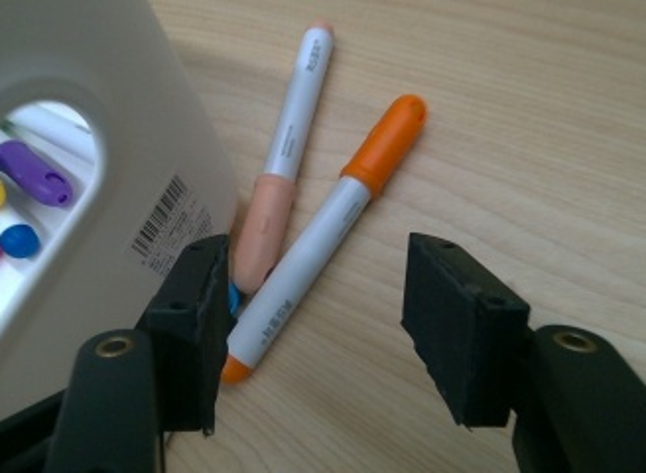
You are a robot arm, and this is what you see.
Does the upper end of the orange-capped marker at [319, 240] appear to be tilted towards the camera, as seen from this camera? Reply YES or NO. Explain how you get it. Ends: upper [419, 98]; lower [221, 378]
Axis, lower to upper (right, down, forward): x=0.56, y=-0.79, z=0.23
Result: NO
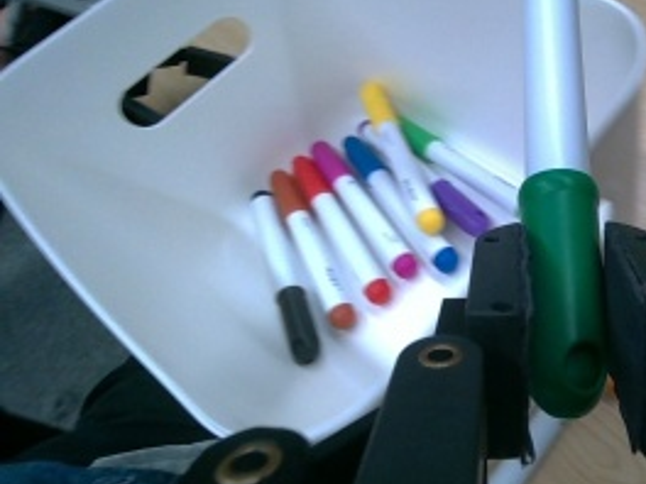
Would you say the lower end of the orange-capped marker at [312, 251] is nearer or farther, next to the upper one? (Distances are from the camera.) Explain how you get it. Ends: lower [348, 327]; upper [275, 172]
Axis, upper to lower (right, down, forward): x=0.32, y=0.68, z=-0.66
Result: nearer
